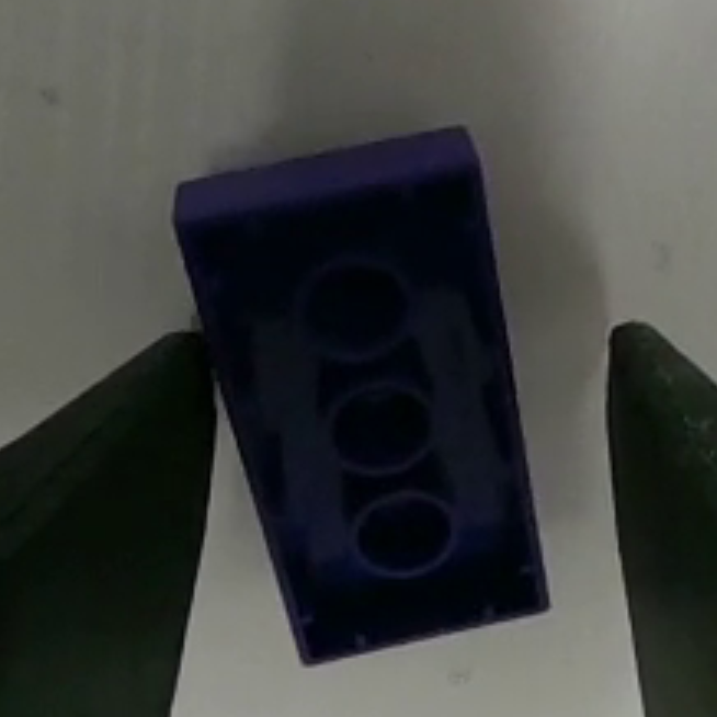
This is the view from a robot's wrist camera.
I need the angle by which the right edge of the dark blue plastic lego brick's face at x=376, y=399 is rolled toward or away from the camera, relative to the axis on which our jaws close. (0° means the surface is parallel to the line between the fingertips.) Away by 7°
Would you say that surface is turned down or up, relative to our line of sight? Down
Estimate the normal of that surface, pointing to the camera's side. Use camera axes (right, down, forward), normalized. [0.06, 0.54, -0.84]
